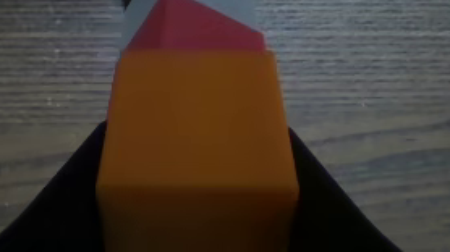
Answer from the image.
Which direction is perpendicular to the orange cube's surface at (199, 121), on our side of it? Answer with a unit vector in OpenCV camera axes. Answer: [0.11, -0.53, -0.84]
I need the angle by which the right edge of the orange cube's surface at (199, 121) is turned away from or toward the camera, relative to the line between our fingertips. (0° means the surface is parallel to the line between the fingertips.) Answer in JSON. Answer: {"direction": "away", "degrees": 3}
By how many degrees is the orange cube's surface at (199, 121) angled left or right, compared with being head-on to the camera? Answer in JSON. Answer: {"direction": "right", "degrees": 5}
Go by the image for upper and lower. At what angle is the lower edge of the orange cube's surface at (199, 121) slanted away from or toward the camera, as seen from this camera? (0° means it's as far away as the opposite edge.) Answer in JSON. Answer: {"direction": "toward", "degrees": 32}
